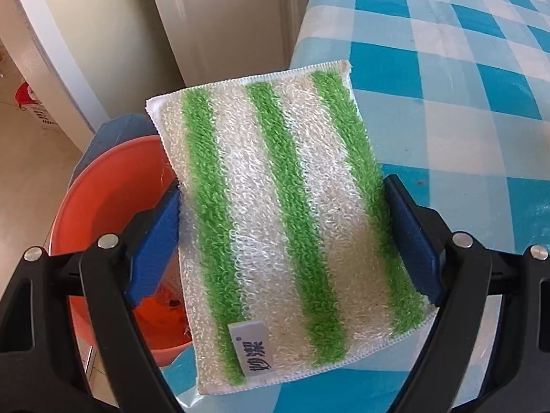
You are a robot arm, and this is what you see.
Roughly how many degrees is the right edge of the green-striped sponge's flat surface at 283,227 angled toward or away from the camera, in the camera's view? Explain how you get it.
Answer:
Normal (right, down, forward): (0.05, -0.22, -0.97)
Result: 4° away
